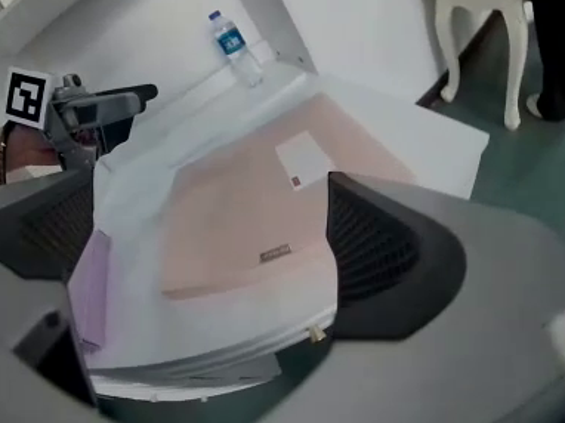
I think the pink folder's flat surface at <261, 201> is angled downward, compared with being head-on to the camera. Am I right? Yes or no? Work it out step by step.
Normal (right, down, forward): [-0.38, -0.43, -0.82]
Result: no
